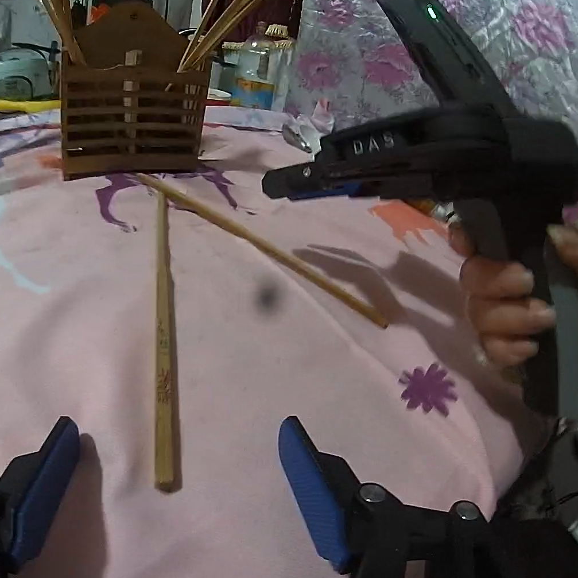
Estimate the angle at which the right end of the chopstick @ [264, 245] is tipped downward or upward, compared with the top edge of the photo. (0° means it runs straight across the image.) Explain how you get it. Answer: Ends: right [386, 327]; left [134, 175]
Result: downward by 31°
